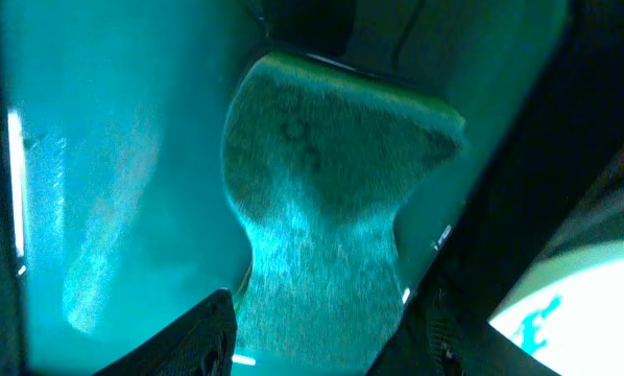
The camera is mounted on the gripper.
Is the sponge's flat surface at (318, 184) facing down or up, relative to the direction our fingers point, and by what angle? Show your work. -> Normal (right, down, forward): (-0.03, 0.52, -0.85)
Fingers: (0.06, -0.44, 0.90)
Result: Down by 5 deg.
